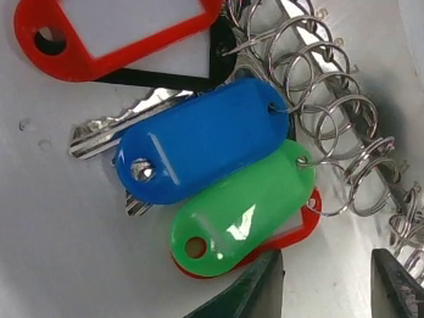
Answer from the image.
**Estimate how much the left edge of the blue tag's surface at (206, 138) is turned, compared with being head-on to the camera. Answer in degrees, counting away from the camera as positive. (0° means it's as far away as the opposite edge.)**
-15

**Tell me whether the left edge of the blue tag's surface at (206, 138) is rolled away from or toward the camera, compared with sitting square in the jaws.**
toward

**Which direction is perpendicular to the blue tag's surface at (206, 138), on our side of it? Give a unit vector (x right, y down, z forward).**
[0.26, -0.02, -0.96]

